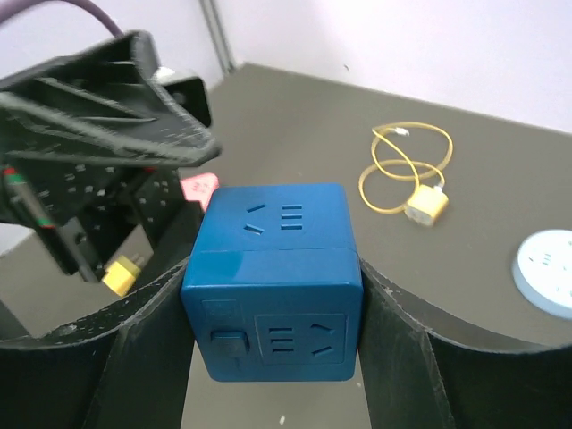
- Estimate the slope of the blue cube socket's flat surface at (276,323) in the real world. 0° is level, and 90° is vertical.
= 70 degrees
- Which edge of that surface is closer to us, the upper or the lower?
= Upper
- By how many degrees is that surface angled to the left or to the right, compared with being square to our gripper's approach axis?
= Left by 2 degrees
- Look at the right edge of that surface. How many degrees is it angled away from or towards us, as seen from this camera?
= Towards by 3 degrees
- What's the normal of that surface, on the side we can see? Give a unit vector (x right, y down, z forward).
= x=-0.02, y=0.51, z=-0.86
